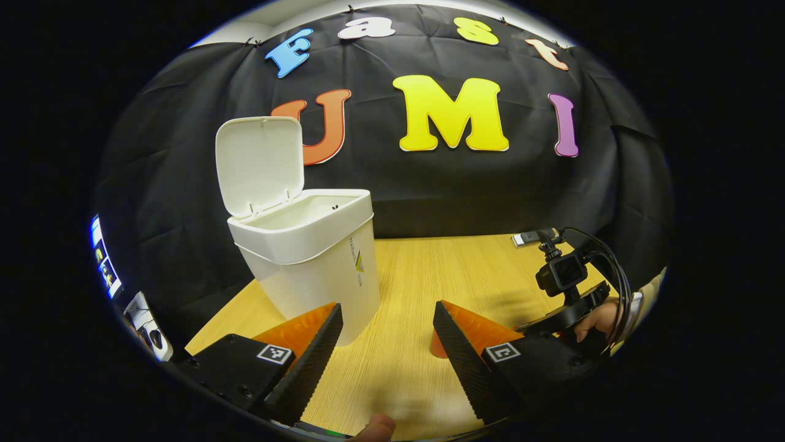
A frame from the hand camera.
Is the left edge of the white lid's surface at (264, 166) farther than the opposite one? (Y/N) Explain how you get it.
Normal (right, down, forward): [0.93, 0.15, -0.33]
Result: N
